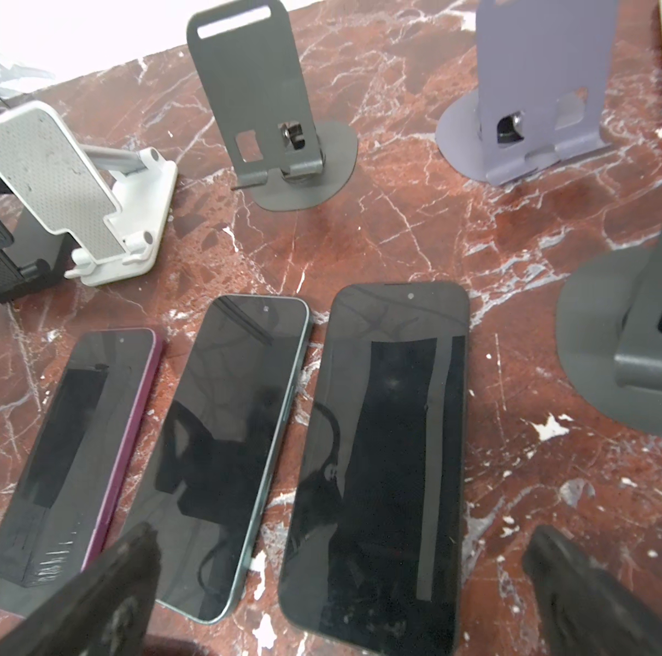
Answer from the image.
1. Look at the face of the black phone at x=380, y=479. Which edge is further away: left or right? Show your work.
Normal (right, down, forward): [-0.34, -0.44, -0.83]
Result: left
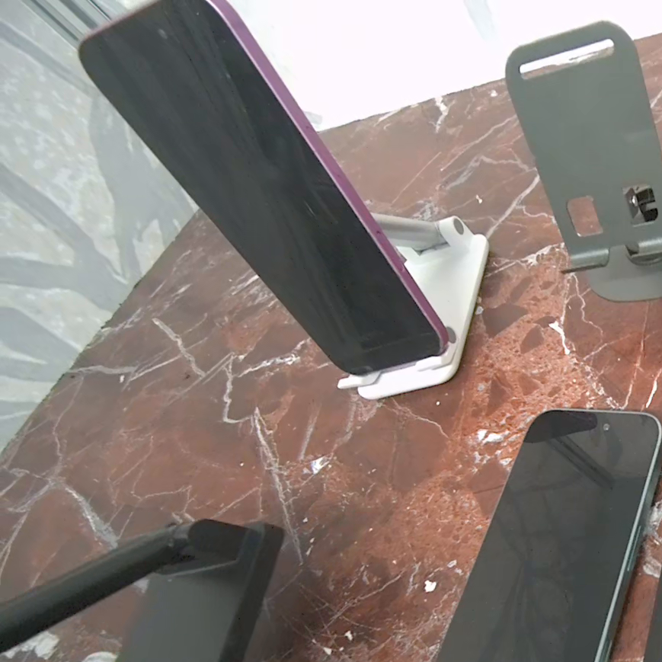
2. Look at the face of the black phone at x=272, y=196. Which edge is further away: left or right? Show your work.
Normal (right, down, forward): [-0.52, 0.55, -0.65]
Result: left
